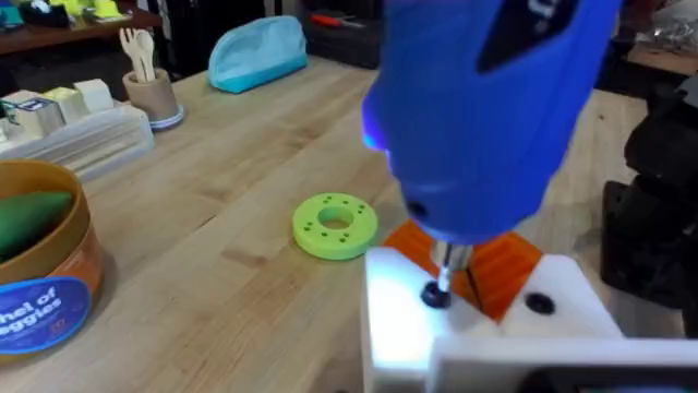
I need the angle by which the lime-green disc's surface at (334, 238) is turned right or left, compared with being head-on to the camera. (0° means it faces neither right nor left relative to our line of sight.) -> 4° right
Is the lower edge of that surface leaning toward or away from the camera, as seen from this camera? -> toward the camera
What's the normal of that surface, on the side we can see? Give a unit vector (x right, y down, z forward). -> (0.08, -0.78, -0.62)
